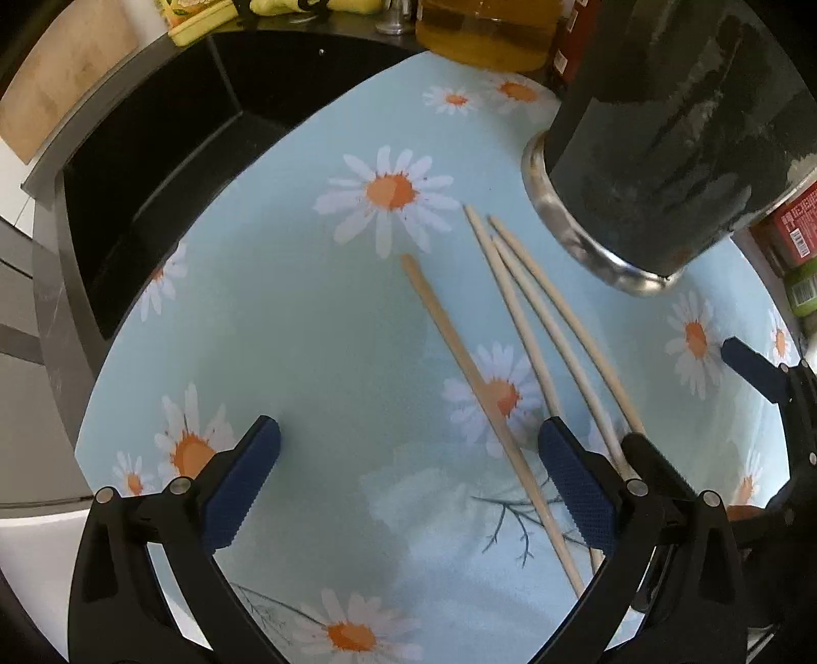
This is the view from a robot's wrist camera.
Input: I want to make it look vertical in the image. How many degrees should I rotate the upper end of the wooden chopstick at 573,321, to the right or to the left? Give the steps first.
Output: Ends: upper 489,215; lower 642,436
Result: Turn it 35 deg right
